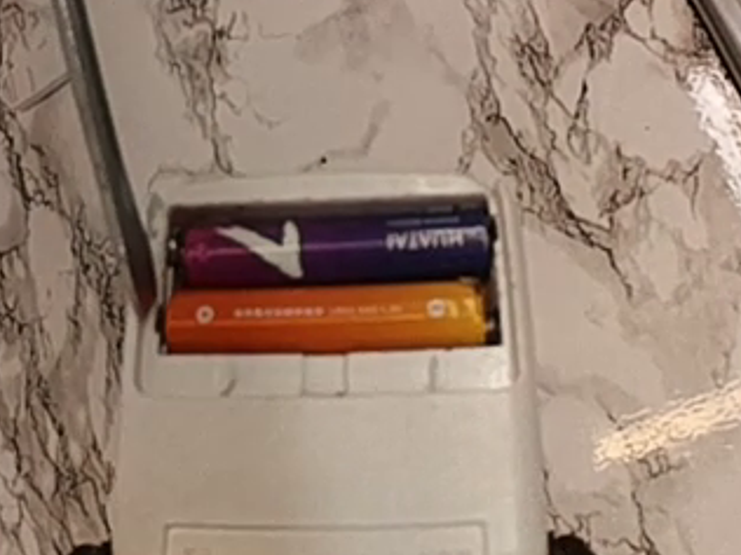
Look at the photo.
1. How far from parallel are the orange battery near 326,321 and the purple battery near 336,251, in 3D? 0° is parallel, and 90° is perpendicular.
2°
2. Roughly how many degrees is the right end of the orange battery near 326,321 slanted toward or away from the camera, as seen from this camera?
7° toward
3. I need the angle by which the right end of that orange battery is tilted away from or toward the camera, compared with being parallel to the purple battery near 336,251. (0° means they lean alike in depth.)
1° toward
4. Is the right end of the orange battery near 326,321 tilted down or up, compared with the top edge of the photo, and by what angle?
3° up
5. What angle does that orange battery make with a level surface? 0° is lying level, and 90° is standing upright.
14°
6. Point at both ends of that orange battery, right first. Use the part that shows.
487,312 and 164,326
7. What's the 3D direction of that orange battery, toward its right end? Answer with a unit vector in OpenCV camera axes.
(1.00, -0.05, -0.05)
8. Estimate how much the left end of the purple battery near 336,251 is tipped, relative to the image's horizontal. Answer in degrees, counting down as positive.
2
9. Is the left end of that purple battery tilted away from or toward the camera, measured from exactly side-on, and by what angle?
4° away
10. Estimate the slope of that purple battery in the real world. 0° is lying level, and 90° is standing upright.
15°
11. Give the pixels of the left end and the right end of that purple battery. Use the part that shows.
181,257 and 491,243
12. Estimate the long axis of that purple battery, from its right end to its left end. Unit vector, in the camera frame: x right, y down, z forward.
(-1.00, 0.04, 0.03)
